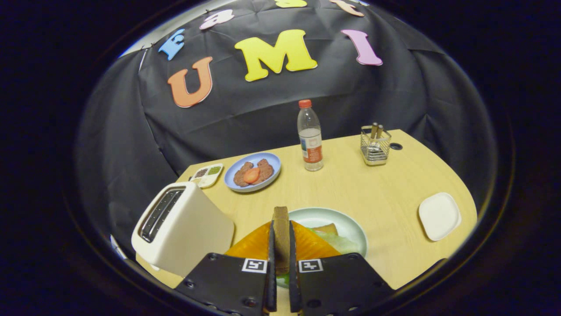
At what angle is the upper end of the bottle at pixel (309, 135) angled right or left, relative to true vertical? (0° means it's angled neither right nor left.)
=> 6° right.
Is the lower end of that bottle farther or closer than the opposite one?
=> Farther.
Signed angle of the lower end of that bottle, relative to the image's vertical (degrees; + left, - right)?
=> -8
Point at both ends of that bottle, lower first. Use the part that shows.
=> (313, 171) and (304, 99)
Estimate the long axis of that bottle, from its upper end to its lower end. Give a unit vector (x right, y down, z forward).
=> x=0.18, y=0.90, z=0.41
